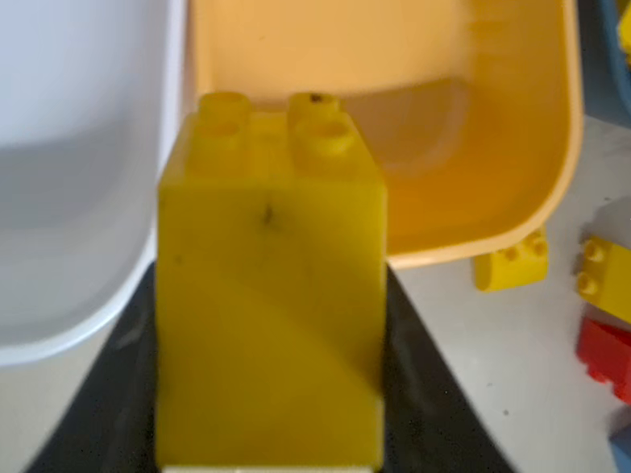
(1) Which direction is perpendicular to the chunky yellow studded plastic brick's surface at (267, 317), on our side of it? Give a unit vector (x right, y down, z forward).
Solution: x=0.11, y=0.41, z=-0.90
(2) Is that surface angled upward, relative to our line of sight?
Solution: no
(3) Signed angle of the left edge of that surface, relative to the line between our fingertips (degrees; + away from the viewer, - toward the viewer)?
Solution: -1
